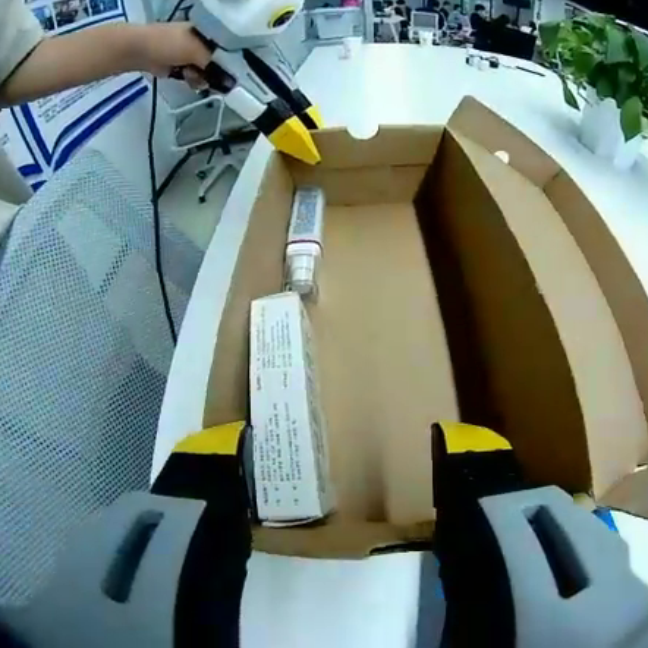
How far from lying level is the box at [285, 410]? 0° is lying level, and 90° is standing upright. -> 1 degree
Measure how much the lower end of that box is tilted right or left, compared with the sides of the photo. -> right by 4 degrees
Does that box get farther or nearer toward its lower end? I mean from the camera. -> nearer
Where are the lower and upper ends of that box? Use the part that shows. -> [297, 525] and [279, 293]
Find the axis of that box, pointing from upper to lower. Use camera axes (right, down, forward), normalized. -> [0.11, 0.85, -0.51]
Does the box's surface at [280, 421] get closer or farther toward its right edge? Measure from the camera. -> closer
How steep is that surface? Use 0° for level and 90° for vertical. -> 3 degrees
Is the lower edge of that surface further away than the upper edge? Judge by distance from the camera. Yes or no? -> no
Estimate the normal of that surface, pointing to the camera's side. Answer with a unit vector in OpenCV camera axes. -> [-0.08, -0.52, -0.85]
